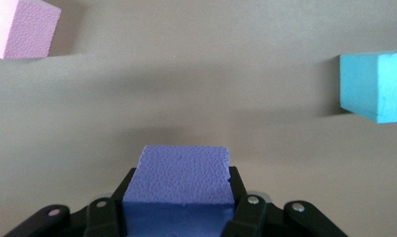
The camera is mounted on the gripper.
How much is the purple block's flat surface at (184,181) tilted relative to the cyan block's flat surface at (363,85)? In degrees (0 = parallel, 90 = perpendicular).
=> 87°
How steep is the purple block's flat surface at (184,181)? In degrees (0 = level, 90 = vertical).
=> 83°
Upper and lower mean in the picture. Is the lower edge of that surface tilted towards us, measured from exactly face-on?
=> Yes
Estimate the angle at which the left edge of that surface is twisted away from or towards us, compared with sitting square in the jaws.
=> Away by 1°
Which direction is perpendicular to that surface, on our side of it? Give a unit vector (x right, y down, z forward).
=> x=-0.03, y=-0.92, z=-0.38
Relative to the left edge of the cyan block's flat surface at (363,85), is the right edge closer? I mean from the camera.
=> Yes
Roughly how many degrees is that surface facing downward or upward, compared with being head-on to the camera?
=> Down by 7°
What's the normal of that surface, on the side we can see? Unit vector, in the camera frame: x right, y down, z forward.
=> x=-1.00, y=0.06, z=0.06
